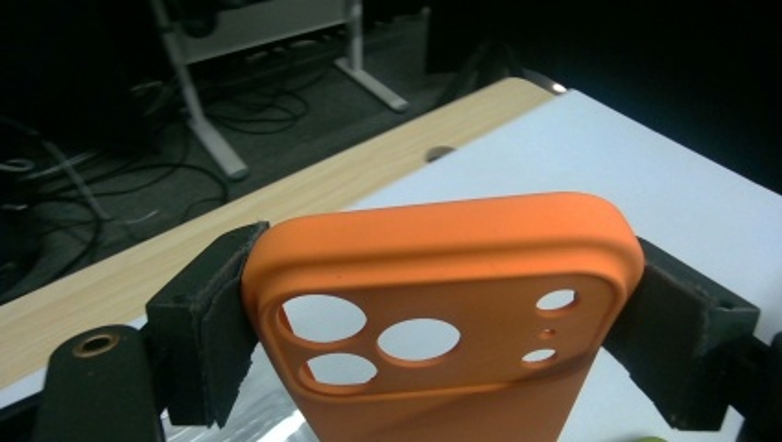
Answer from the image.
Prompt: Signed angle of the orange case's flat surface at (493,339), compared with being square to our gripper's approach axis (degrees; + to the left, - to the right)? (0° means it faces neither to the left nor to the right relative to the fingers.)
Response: 0

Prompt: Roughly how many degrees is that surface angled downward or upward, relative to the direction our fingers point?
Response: down by 21°

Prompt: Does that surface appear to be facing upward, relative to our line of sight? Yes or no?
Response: no

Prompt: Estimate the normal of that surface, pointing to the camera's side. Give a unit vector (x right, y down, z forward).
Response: (0.00, 0.62, -0.78)

